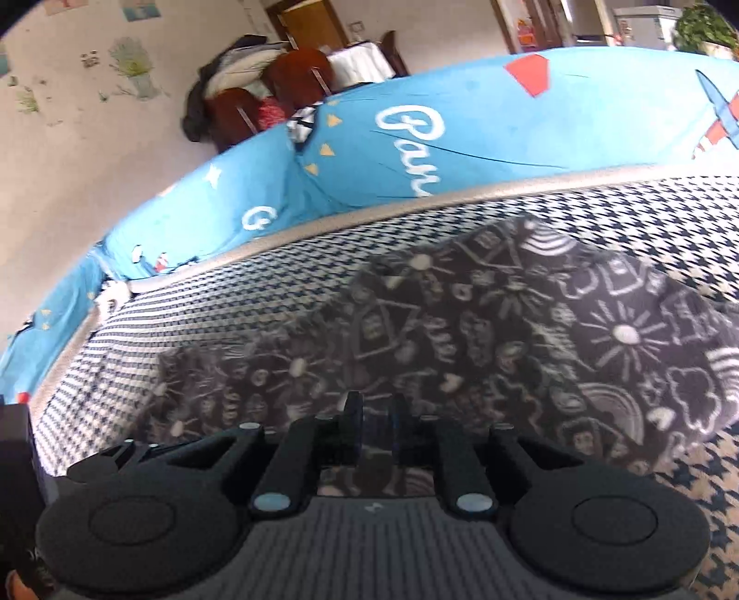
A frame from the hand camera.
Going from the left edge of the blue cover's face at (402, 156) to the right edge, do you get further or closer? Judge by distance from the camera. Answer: closer
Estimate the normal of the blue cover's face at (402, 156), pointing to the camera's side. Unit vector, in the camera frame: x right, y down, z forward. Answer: x=-0.35, y=0.39, z=-0.85
